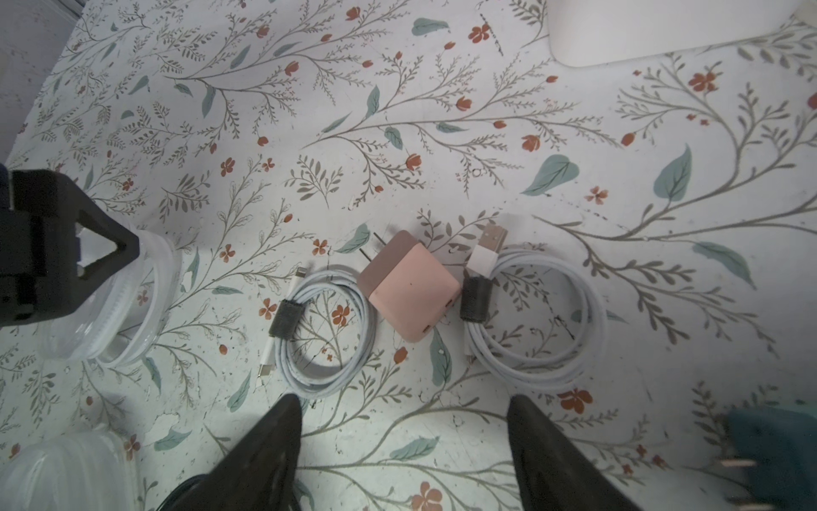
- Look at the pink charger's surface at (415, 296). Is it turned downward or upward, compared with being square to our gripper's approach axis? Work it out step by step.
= Normal (right, down, forward): [-0.06, -0.18, -0.98]
Fingers: [0.00, -0.46, 0.89]
Result: Upward
